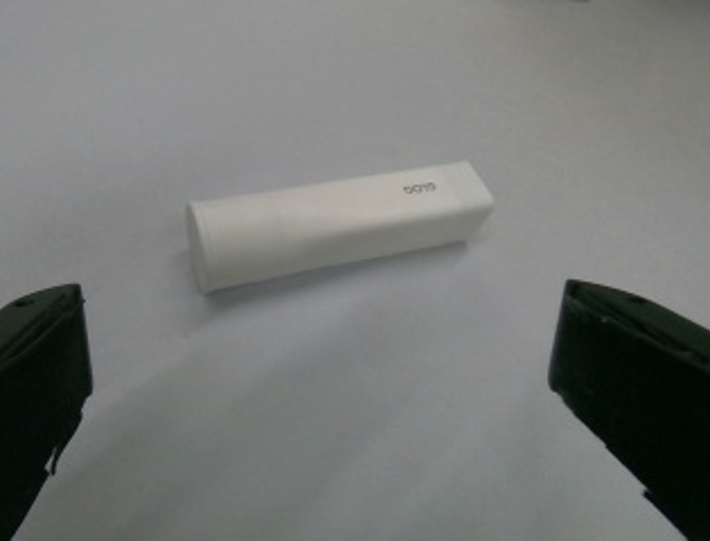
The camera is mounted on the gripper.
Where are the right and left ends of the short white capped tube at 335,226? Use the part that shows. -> 491,193 and 191,256
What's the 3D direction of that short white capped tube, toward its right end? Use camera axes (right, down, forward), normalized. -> x=0.88, y=-0.22, z=0.42
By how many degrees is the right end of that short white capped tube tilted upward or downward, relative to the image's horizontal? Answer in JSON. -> {"direction": "up", "degrees": 12}
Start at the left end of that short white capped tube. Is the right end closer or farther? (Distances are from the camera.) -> farther
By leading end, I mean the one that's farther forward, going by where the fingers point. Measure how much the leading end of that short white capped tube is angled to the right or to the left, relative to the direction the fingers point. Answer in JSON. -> {"direction": "right", "degrees": 72}
